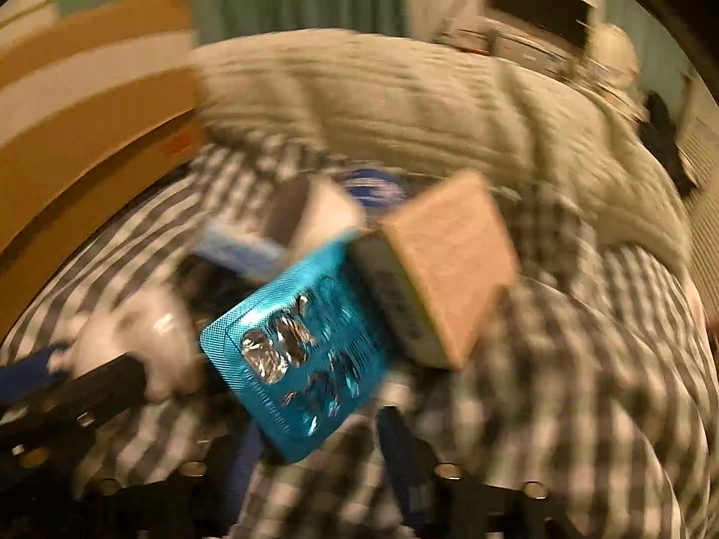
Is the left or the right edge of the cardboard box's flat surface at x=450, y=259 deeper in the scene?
right
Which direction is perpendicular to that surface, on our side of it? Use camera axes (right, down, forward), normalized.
(0.58, -0.18, -0.79)
